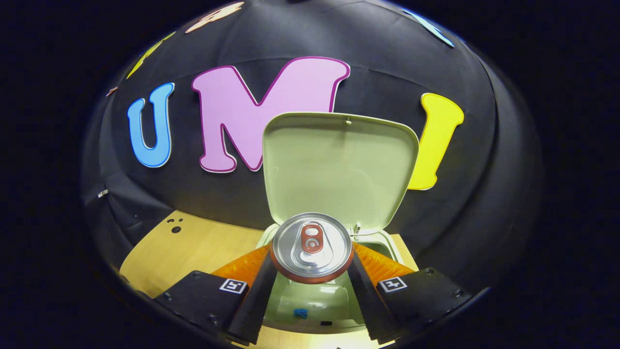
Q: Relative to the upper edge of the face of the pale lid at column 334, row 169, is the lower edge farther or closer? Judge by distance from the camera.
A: Farther.
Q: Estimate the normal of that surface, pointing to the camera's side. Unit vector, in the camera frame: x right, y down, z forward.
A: [-0.08, 0.40, -0.91]
